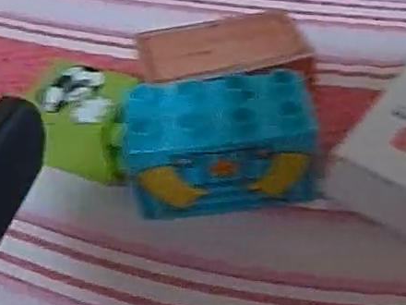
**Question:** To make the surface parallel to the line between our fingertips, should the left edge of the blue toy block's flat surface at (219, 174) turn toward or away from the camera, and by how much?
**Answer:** Turn it away from the camera by 9 deg.

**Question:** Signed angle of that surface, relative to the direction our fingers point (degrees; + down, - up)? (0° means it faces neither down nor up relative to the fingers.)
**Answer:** 10

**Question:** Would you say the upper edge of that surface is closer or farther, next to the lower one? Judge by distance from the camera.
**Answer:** Closer.

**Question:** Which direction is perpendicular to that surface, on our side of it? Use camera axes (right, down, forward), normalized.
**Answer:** (0.07, 0.72, -0.69)

